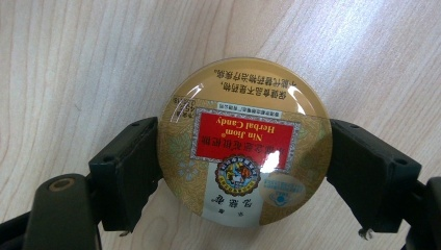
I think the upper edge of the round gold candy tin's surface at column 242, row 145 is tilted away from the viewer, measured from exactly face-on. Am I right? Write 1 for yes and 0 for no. 0
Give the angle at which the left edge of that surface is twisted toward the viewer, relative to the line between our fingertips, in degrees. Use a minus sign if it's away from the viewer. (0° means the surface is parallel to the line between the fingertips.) -2
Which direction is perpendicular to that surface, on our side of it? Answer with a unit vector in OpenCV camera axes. x=-0.03, y=0.19, z=-0.98
